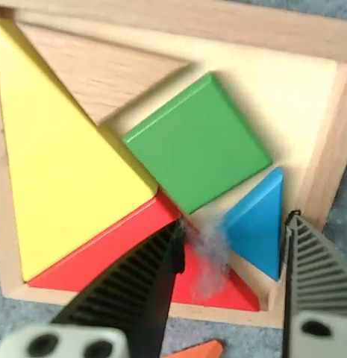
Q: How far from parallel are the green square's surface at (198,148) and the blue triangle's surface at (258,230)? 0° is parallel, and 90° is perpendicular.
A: 3°
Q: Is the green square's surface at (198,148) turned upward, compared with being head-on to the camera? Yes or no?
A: no
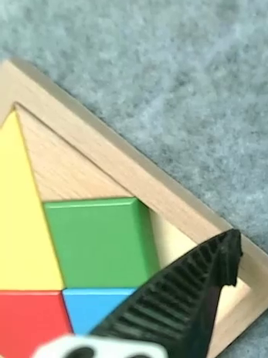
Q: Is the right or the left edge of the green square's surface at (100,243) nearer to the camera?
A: right
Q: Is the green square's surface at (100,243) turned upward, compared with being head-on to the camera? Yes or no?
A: no
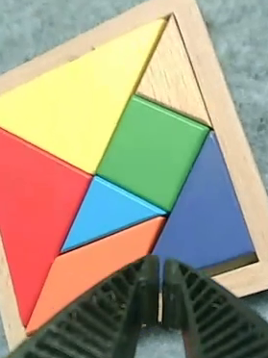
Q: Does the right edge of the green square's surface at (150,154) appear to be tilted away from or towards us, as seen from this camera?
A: towards
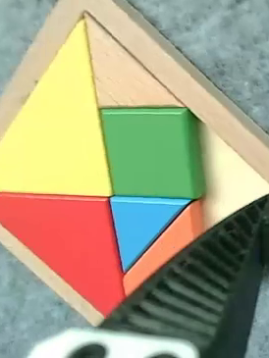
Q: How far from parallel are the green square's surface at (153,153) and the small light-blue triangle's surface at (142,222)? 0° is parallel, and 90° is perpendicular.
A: 1°
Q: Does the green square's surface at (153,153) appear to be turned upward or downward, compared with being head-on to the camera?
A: down
